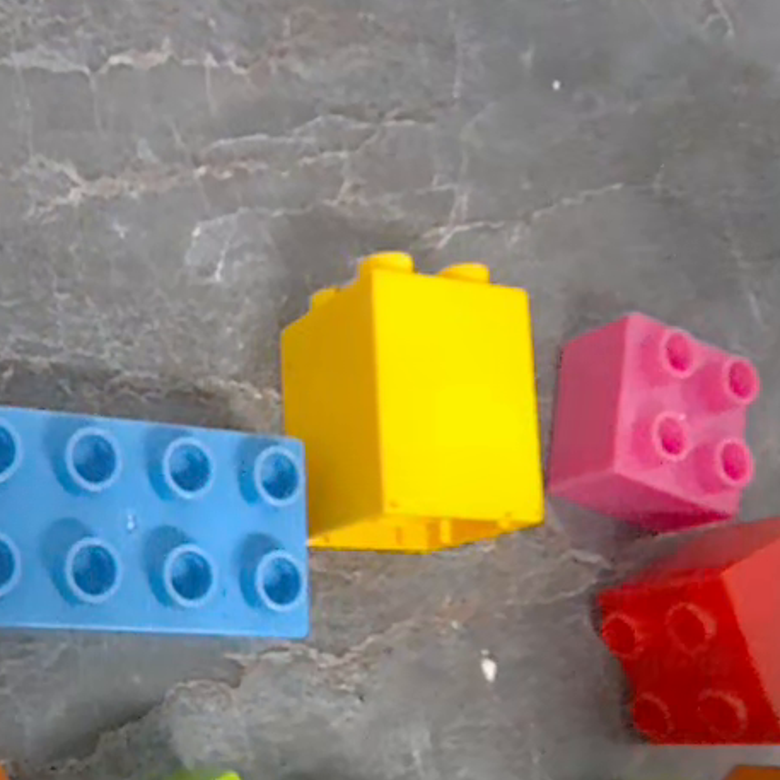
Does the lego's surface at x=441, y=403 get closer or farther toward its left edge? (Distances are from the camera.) Closer
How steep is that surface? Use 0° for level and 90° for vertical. 1°
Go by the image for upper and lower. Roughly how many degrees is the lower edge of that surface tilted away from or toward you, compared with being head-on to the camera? Toward by 17°
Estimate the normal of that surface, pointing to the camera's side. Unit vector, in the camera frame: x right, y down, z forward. [0.56, -0.25, -0.79]
